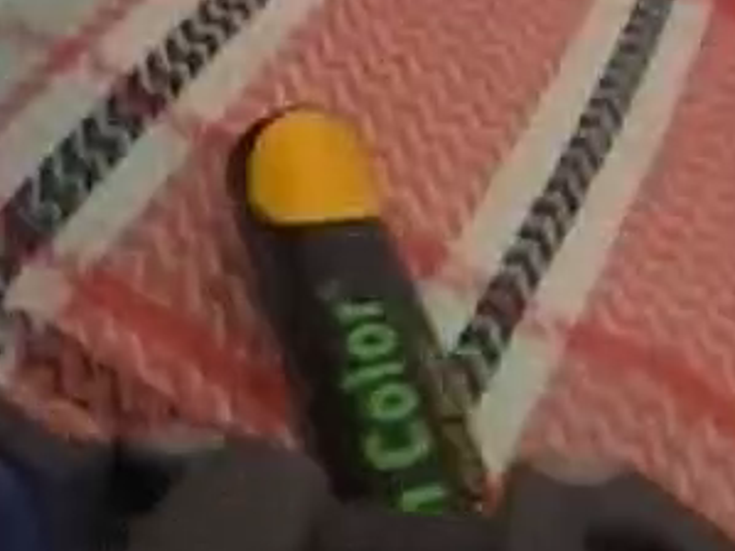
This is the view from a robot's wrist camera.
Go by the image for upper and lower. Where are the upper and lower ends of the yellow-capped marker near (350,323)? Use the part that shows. (277,113) and (417,535)
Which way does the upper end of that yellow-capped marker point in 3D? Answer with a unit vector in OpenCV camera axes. [-0.27, -0.70, 0.66]
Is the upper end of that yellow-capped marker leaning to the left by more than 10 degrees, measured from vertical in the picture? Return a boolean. true
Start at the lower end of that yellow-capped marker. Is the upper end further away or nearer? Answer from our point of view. further away
